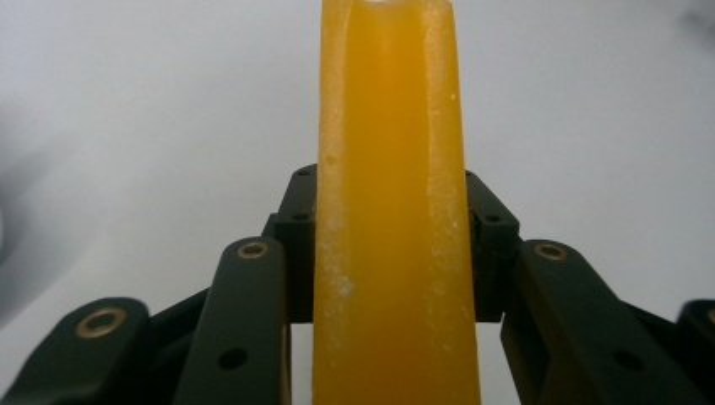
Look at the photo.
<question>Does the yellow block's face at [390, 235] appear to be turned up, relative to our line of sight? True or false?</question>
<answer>True</answer>
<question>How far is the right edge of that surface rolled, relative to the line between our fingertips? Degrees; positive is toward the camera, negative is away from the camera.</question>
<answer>1</answer>
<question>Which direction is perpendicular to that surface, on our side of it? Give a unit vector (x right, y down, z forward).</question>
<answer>x=-0.01, y=-0.27, z=-0.96</answer>
